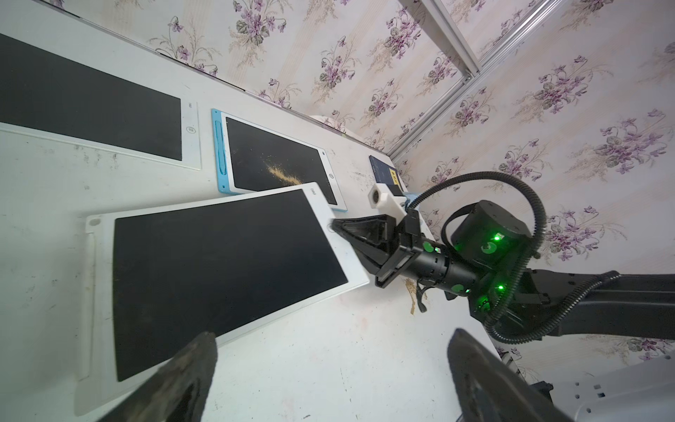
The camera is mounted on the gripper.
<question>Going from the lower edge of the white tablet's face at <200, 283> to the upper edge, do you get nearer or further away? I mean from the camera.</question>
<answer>further away</answer>
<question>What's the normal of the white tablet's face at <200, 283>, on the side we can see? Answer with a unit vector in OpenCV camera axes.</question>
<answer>(0.27, -0.62, -0.74)</answer>
